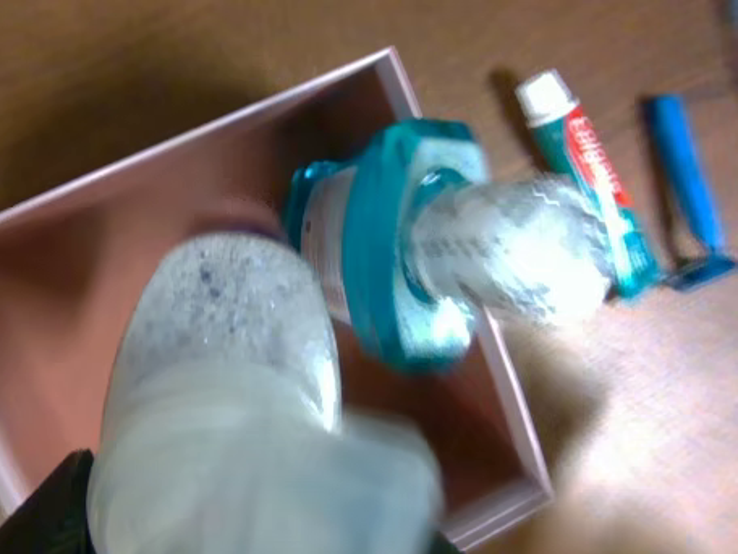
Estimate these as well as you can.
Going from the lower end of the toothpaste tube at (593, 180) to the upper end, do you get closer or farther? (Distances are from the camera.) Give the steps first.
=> Ends: upper (532, 77); lower (657, 289)
Axis, lower to upper (right, down, forward): x=-0.54, y=-0.77, z=-0.34
Result: Closer
